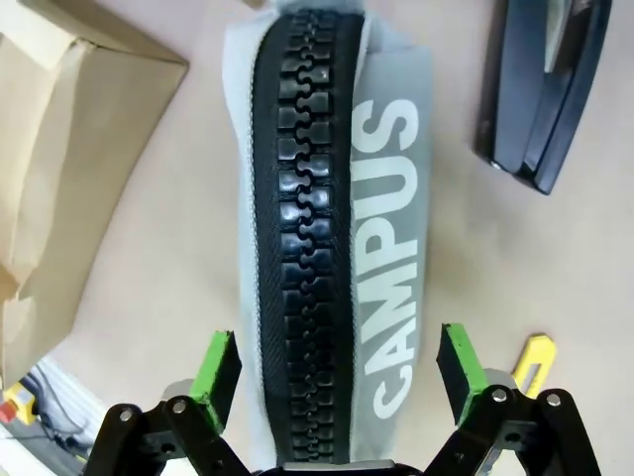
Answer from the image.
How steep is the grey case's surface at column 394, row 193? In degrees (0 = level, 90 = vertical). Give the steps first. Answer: Normal (right, down, forward): [0.53, 0.28, -0.80]
Up: [-0.15, 0.31, -0.94]
Result: 40 degrees
